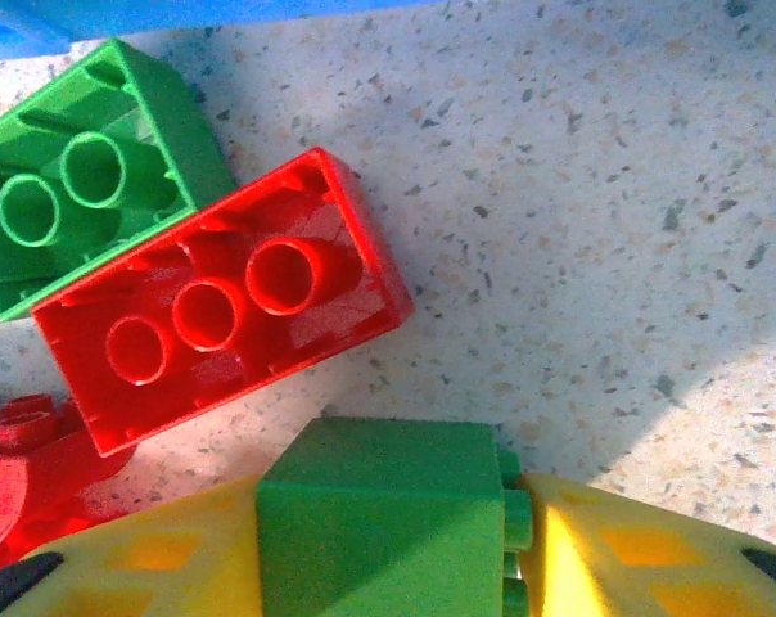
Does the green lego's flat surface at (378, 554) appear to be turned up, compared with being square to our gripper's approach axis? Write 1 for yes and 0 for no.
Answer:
1
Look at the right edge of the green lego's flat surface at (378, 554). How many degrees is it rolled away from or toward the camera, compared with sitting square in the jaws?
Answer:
7° toward
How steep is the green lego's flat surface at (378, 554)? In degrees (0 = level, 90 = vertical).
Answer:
4°
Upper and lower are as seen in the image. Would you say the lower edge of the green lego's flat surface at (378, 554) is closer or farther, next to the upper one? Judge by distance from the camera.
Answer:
Farther
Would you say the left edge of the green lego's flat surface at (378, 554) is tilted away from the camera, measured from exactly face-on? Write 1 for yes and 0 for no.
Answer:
1
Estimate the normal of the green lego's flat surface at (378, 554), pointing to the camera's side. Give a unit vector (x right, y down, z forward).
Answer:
(-0.13, 0.09, -0.99)
